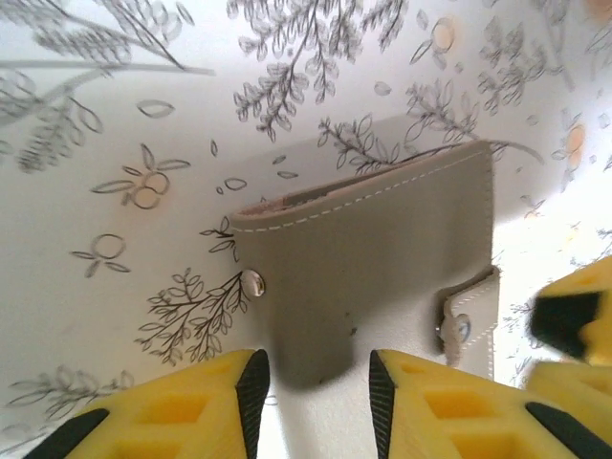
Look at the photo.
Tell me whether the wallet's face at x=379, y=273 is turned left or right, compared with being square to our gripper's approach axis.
right
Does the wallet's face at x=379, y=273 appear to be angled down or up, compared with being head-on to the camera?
down
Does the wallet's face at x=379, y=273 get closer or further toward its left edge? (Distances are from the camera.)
closer
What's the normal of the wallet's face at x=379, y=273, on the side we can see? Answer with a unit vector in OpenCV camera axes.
x=0.45, y=0.20, z=-0.87
